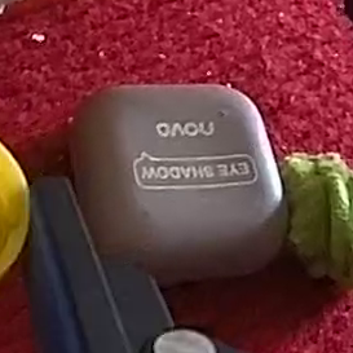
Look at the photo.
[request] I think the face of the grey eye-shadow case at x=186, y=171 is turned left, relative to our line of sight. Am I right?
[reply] no
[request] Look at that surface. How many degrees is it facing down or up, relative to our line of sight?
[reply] 34° up
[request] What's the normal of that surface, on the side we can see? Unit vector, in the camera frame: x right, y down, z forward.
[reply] x=0.31, y=-0.52, z=-0.80
